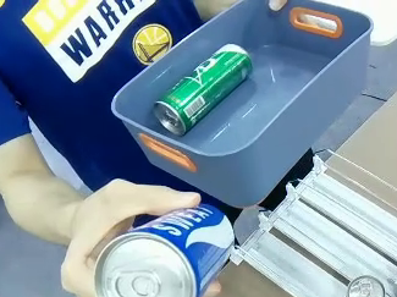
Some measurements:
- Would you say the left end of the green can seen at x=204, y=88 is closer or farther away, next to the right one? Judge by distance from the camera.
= closer
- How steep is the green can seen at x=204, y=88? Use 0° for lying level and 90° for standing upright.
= 3°
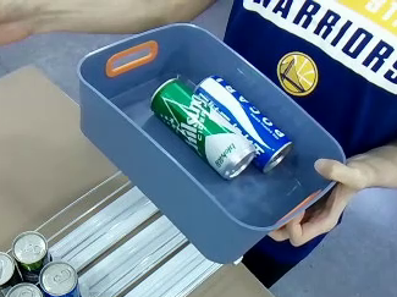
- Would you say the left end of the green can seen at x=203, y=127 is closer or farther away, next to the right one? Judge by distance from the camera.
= farther away
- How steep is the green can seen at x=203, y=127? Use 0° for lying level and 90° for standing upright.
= 2°
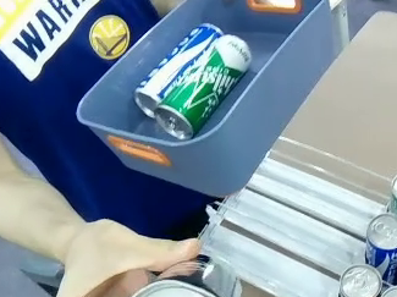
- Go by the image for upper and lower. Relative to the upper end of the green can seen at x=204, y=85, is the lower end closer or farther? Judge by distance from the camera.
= closer
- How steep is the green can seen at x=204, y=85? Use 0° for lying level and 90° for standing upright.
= 4°
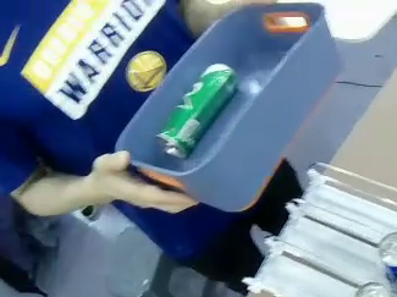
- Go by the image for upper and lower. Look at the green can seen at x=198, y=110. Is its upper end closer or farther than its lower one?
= farther
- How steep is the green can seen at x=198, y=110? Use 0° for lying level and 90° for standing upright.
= 0°
